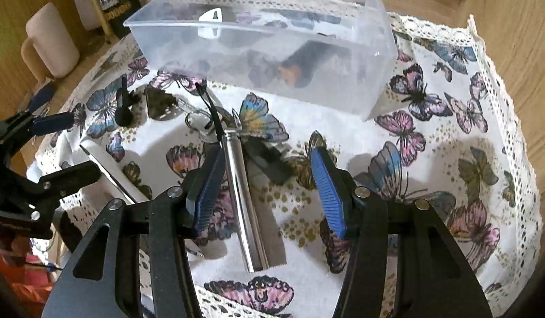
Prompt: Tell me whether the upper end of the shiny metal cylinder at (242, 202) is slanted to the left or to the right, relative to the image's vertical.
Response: to the left

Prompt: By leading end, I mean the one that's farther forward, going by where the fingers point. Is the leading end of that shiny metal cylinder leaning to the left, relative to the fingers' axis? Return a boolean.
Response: true

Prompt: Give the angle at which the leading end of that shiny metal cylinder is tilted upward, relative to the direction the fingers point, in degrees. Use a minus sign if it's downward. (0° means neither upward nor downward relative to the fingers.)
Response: 37

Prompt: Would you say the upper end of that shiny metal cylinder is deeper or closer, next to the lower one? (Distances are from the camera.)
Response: deeper

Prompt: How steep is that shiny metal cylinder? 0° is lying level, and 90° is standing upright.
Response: 2°

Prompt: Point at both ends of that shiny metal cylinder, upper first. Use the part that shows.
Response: (231, 130) and (257, 271)

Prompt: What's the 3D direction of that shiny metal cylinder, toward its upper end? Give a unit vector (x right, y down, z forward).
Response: x=-0.22, y=-0.91, z=0.36

